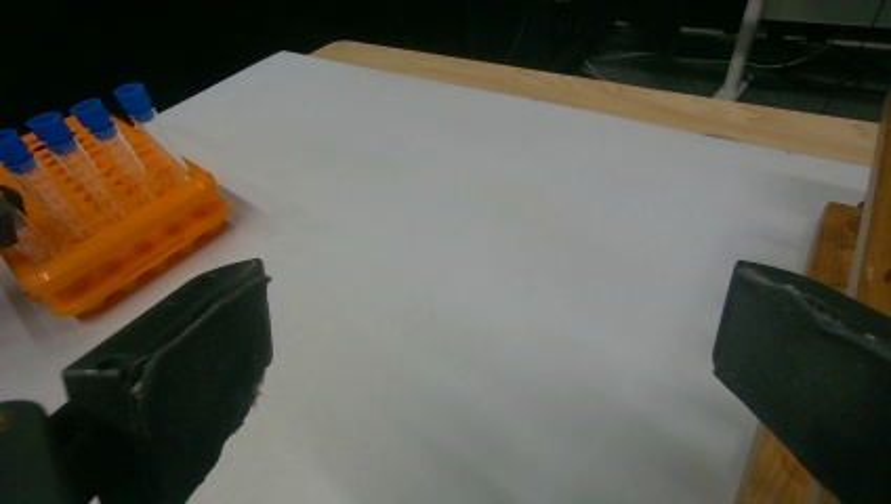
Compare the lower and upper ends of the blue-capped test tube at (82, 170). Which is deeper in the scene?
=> the lower end
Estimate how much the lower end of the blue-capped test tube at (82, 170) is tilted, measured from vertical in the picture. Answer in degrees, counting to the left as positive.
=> -38
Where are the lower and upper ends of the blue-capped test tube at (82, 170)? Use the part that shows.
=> (119, 218) and (39, 115)
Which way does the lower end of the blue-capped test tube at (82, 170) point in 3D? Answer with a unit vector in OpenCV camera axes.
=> x=0.02, y=0.67, z=0.75
